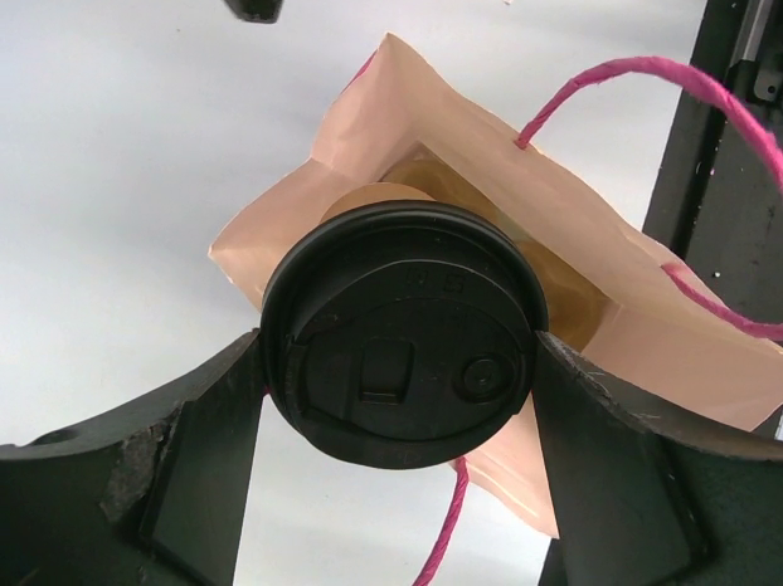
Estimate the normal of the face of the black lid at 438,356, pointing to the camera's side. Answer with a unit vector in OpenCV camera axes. [0.12, 0.41, -0.91]
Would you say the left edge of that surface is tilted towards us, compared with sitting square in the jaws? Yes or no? yes
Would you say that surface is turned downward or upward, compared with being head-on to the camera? downward
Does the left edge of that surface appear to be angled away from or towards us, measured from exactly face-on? towards us
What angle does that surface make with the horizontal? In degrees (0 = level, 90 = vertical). 24 degrees
